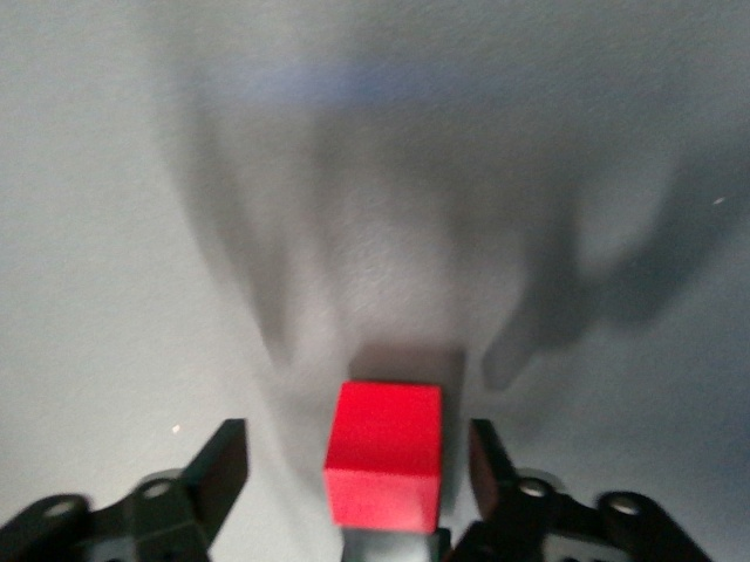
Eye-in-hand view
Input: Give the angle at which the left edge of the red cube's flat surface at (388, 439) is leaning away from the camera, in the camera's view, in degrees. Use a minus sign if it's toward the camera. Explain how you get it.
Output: Normal (right, down, forward): [-0.03, -0.78, -0.62]
Result: 1
